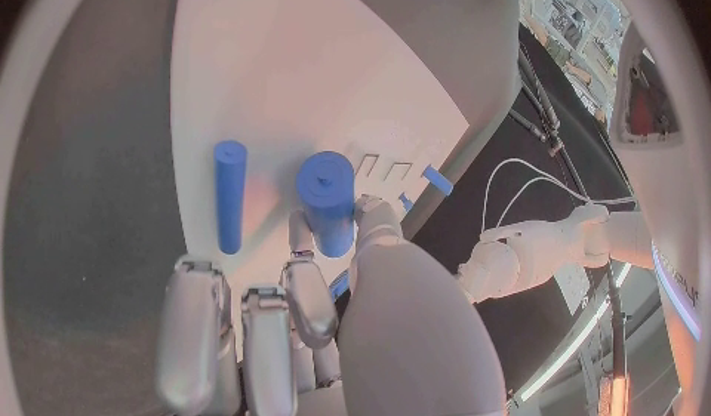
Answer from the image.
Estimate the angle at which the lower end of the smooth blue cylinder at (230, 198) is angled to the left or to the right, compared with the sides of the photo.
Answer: Left by 1°.
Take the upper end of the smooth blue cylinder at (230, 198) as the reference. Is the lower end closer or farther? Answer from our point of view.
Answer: Farther.
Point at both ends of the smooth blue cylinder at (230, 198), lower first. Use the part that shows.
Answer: (231, 254) and (232, 141)
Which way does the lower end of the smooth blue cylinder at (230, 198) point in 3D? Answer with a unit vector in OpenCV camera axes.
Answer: x=-0.43, y=0.72, z=0.54
